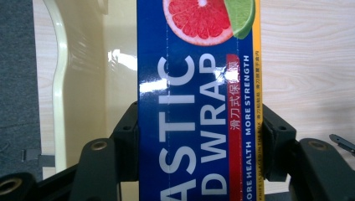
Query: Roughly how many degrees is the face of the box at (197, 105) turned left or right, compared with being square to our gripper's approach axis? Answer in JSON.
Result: {"direction": "right", "degrees": 2}
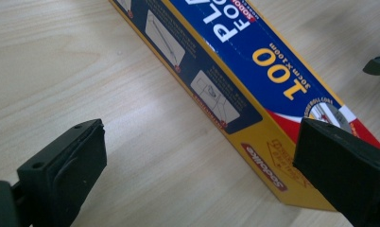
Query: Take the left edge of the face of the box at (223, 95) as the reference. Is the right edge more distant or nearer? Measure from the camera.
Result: Nearer.
